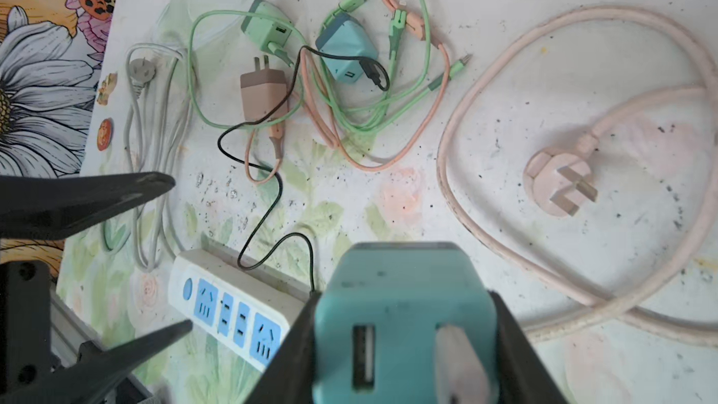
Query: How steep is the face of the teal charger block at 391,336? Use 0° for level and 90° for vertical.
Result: 28 degrees
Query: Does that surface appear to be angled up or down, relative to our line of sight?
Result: Down
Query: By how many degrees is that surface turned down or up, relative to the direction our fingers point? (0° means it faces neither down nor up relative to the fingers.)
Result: Up by 33 degrees
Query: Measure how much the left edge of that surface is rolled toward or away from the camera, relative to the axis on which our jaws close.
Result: Away by 2 degrees
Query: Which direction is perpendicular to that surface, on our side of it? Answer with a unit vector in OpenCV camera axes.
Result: x=-0.16, y=0.12, z=-0.98
